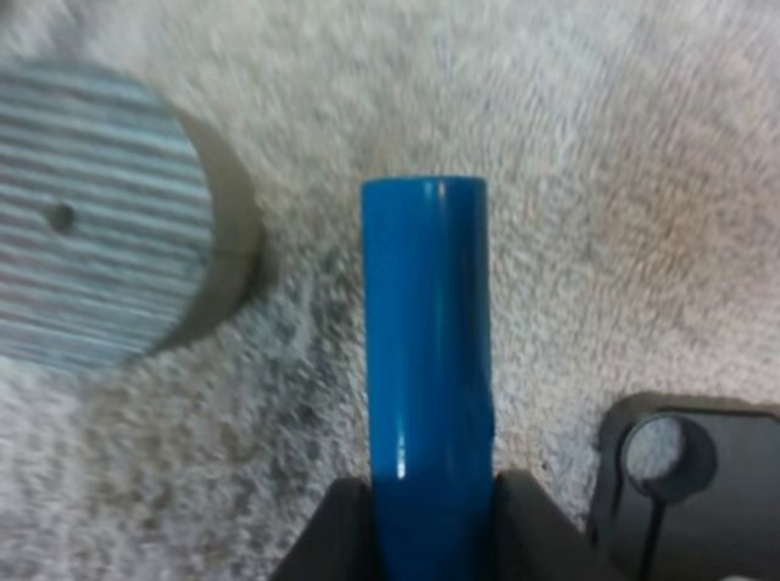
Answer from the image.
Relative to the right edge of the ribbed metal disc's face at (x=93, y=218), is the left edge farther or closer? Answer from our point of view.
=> farther
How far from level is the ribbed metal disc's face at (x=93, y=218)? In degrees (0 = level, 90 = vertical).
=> 1°
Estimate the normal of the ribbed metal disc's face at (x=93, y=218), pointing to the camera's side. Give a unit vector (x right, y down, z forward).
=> x=-0.07, y=0.09, z=-0.99
